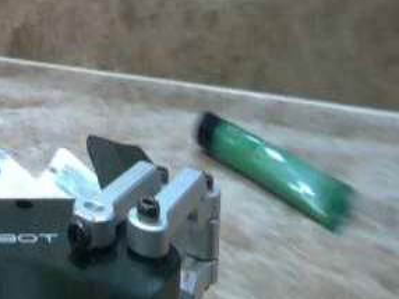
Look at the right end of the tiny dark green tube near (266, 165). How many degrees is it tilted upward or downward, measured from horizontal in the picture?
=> 30° down
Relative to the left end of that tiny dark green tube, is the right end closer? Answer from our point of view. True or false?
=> true
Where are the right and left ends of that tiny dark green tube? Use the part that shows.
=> (349, 214) and (198, 125)
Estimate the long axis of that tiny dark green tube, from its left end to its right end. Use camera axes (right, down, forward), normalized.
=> [0.85, 0.40, -0.34]
